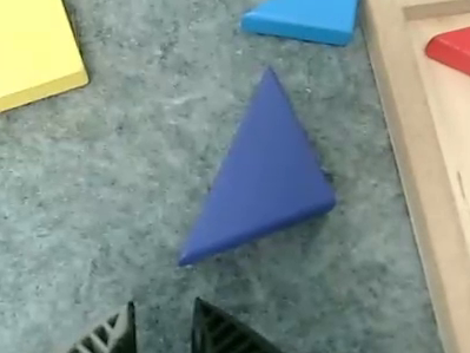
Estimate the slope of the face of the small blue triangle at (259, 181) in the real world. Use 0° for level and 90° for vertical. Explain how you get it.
Normal (right, down, forward): x=0.03, y=-0.40, z=-0.92
Up: x=0.05, y=-0.38, z=-0.93
Result: 2°.
